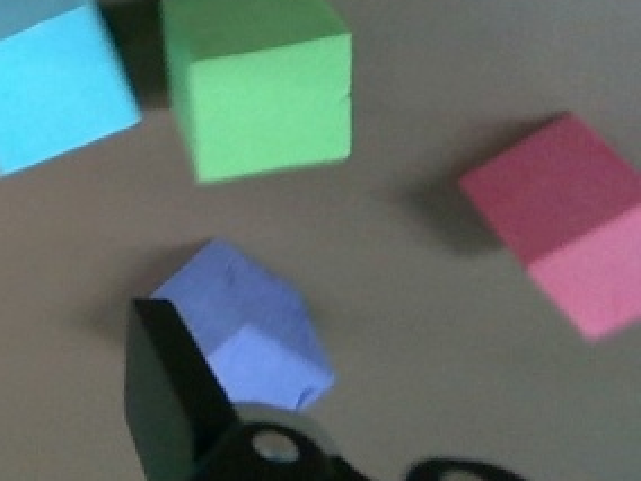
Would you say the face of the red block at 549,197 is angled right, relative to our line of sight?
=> nope
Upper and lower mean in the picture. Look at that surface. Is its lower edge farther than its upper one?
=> nope
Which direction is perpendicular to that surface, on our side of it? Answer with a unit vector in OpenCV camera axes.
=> x=-0.47, y=-0.55, z=-0.69
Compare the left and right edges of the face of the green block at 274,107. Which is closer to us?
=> left
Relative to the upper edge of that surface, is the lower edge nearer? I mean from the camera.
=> nope
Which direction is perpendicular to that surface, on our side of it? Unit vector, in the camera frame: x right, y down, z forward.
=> x=0.32, y=0.64, z=-0.70
